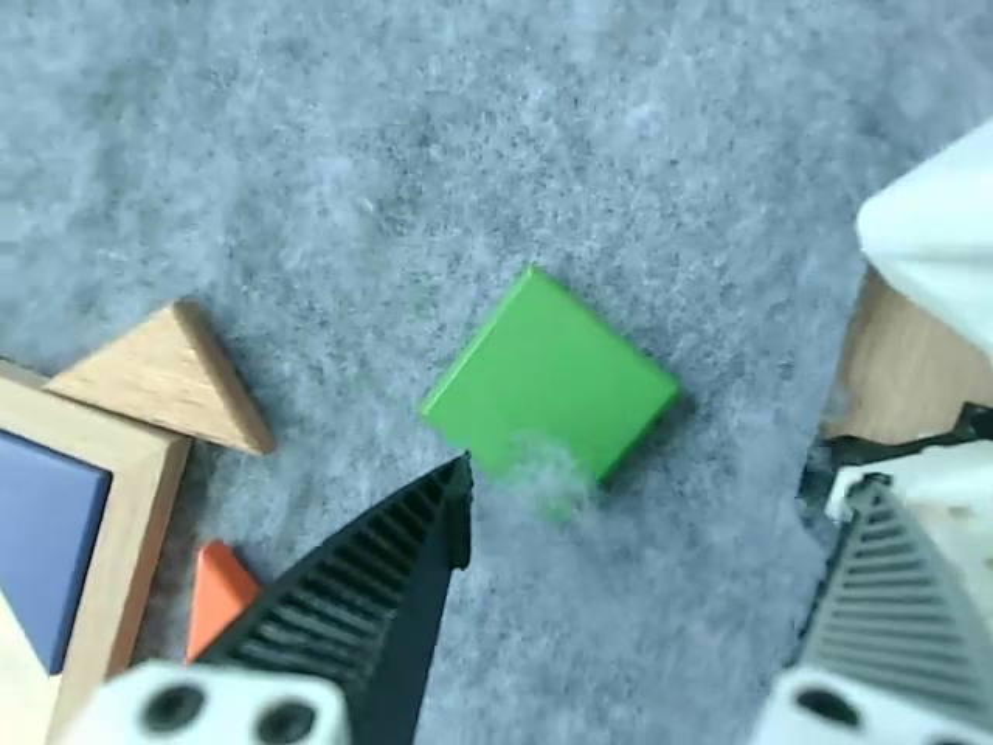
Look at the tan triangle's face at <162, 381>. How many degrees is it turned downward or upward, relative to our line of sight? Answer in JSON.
{"direction": "down", "degrees": 13}
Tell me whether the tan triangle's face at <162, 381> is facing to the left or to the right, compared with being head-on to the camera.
Left
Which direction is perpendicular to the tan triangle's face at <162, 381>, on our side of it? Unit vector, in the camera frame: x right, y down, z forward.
[-0.15, 0.18, -0.97]
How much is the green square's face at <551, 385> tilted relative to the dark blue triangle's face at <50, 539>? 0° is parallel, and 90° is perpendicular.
2°
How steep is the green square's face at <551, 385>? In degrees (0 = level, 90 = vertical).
2°
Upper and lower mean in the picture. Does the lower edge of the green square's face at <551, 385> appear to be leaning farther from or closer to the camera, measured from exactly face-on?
Farther
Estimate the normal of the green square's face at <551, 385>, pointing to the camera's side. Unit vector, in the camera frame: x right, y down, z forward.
[-0.12, 0.15, -0.98]
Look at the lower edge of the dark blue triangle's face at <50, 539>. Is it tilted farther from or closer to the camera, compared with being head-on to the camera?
Farther
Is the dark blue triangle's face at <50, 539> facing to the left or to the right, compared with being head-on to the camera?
Left
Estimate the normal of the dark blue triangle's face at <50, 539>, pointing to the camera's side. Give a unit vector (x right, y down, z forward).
[-0.14, 0.14, -0.98]
